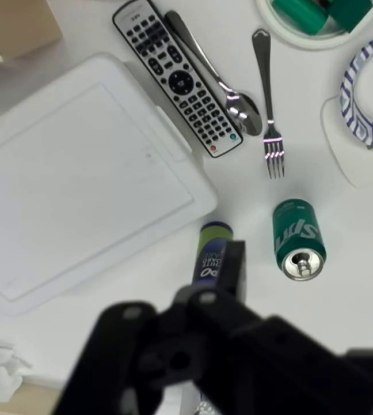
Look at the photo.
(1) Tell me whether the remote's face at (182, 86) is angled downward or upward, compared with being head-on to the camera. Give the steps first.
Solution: Normal (right, down, forward): (-0.11, 0.52, -0.85)
Result: Downward.
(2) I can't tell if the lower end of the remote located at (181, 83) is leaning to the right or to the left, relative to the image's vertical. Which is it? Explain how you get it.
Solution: Ends: lower (230, 151); upper (124, 4)
Result: To the right.
